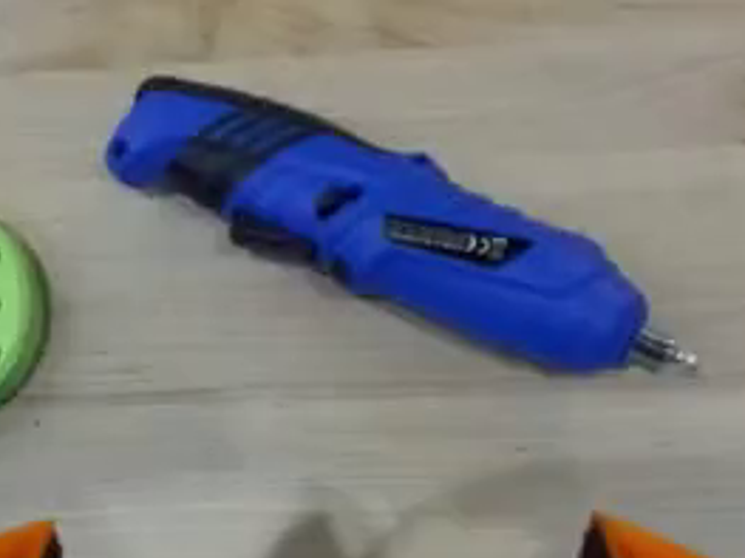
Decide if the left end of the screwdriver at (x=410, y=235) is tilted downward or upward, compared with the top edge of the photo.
Up.
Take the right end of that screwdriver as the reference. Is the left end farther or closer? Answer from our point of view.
Farther.
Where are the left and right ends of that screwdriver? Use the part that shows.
(x=125, y=98) and (x=692, y=372)
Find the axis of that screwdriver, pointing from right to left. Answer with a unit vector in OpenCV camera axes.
x=-0.88, y=-0.43, z=0.18
